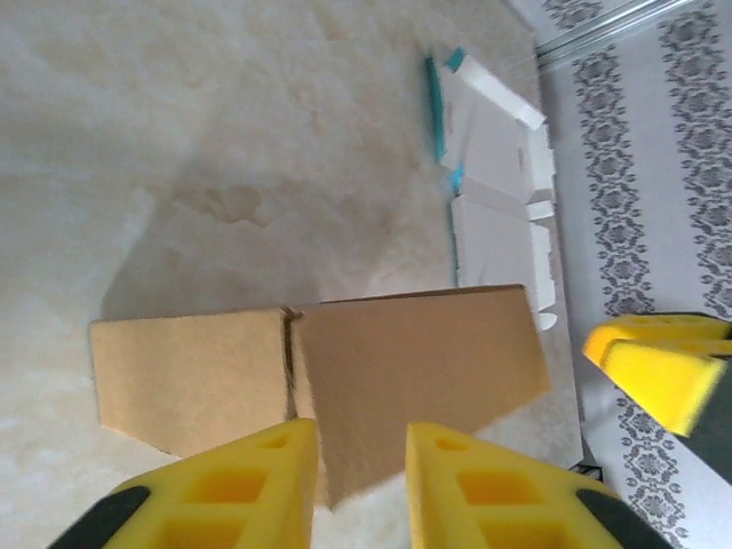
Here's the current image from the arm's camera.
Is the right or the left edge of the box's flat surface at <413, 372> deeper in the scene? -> right
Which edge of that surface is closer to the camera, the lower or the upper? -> lower
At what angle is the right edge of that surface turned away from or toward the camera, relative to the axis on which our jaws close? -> 45° away
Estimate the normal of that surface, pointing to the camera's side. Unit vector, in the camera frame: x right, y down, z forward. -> (0.72, -0.24, -0.65)
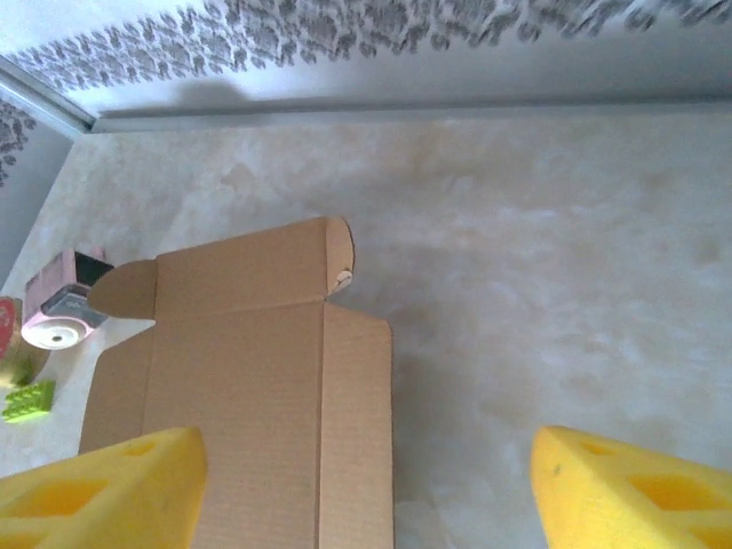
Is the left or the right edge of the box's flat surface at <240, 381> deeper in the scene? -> left
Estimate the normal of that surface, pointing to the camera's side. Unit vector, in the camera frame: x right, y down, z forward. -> (-0.43, -0.28, -0.86)
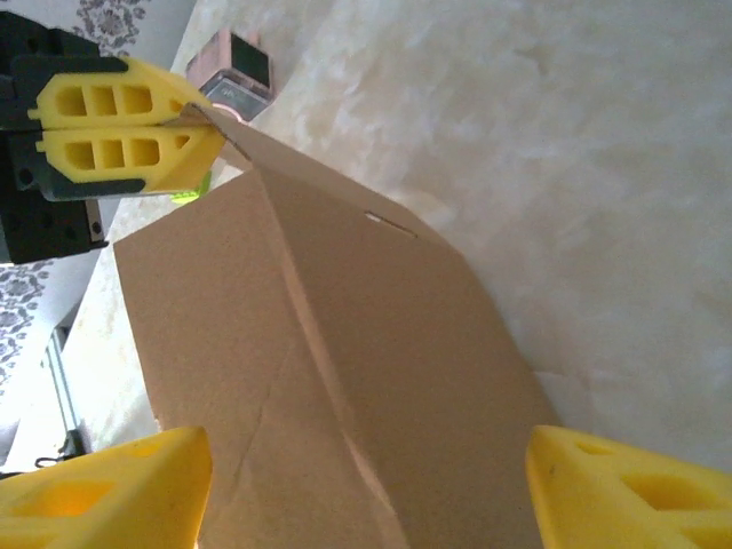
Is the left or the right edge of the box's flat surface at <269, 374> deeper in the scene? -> left
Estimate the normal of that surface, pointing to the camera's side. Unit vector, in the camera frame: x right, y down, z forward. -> (-0.27, -0.25, -0.93)
